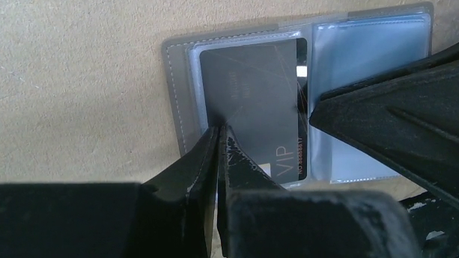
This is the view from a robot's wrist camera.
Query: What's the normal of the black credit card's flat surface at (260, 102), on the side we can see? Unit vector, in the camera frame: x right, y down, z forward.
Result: [0.19, 0.38, -0.91]
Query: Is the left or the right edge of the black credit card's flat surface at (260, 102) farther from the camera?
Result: Right
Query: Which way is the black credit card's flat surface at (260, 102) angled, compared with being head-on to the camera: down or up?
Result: Down
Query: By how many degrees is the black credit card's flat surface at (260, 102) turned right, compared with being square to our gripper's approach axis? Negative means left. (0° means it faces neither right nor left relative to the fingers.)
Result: 13
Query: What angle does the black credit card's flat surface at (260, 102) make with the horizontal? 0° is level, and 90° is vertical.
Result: 5 degrees
